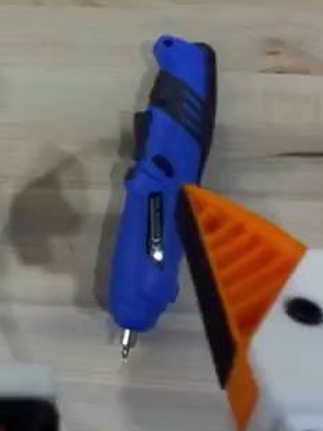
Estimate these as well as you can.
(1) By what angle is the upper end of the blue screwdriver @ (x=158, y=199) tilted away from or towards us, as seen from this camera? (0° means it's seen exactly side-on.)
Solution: 3 deg away from us
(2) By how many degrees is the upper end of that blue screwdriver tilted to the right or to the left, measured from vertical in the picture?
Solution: 12 deg to the right
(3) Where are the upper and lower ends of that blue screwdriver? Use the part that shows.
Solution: (x=193, y=39) and (x=123, y=358)
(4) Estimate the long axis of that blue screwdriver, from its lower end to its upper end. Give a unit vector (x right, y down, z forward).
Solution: [0.22, -0.98, 0.02]
